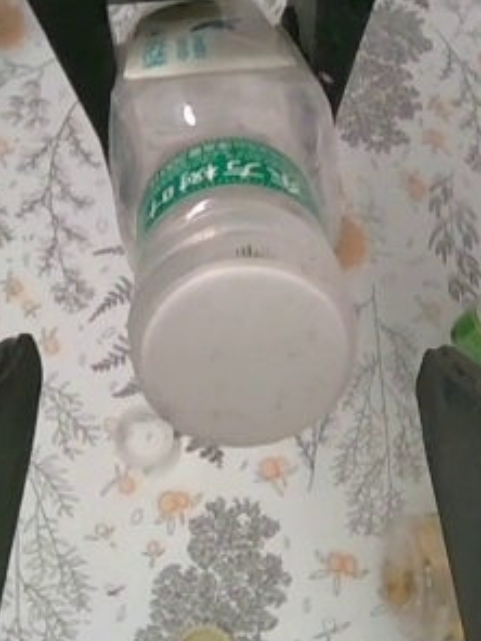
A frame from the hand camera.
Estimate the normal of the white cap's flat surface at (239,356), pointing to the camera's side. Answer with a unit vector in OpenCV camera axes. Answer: (0.13, 0.48, -0.87)
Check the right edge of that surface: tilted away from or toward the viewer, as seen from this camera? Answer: Away from the viewer.
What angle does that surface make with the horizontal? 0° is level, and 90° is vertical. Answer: 51°.
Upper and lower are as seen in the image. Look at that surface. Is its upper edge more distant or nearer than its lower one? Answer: Nearer.
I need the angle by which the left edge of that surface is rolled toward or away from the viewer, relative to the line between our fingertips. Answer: 8° toward the viewer.
